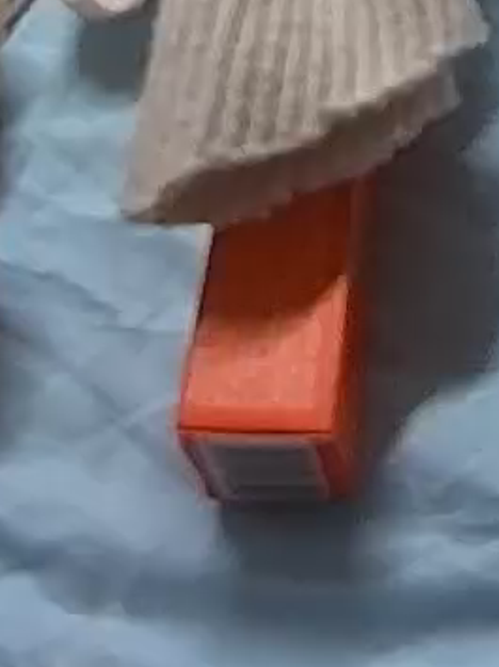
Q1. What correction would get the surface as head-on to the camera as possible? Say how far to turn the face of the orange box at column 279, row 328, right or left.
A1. Turn it right by 10°

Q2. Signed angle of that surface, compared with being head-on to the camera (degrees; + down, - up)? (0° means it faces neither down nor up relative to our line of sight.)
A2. -31

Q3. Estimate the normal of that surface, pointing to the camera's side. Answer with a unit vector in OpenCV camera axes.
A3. [-0.17, -0.50, -0.85]

